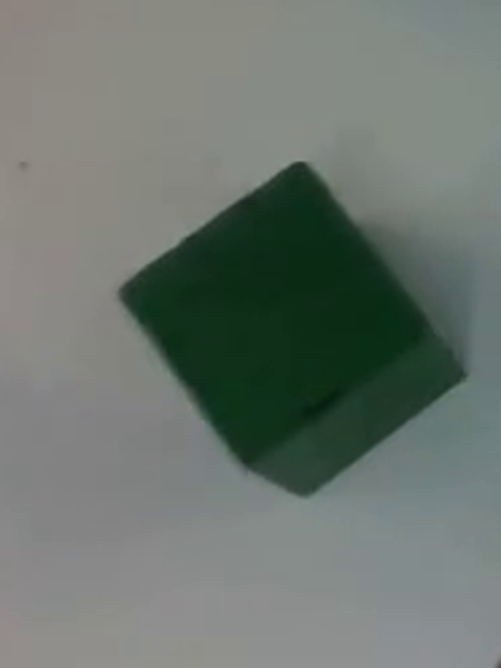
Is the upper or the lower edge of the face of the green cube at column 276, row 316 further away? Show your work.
Normal (right, down, forward): [-0.26, -0.23, -0.94]
Result: Upper
